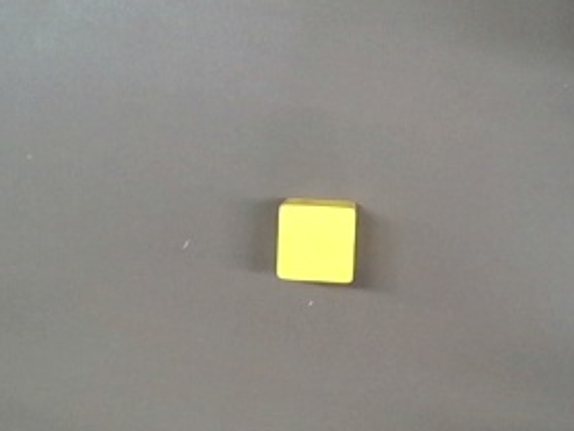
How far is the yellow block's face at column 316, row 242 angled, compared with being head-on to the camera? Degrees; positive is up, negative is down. -6
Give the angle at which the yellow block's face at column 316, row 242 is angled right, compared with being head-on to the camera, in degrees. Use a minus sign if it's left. -3
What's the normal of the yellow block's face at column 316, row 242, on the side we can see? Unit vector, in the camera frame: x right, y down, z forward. (-0.10, 0.07, -0.99)
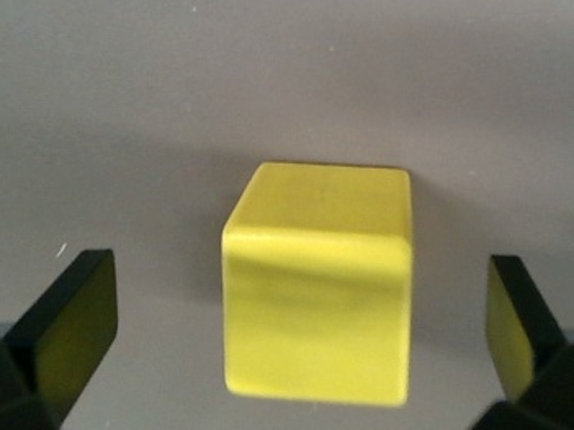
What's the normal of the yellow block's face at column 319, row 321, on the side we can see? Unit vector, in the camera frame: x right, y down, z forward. (-0.16, 0.41, -0.90)
